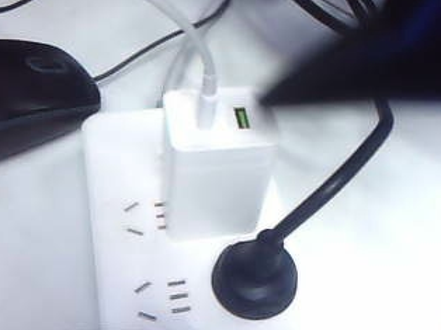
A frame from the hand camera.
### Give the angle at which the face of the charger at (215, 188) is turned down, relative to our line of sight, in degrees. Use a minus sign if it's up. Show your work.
Normal (right, down, forward): (0.14, 0.79, -0.59)
Result: 55

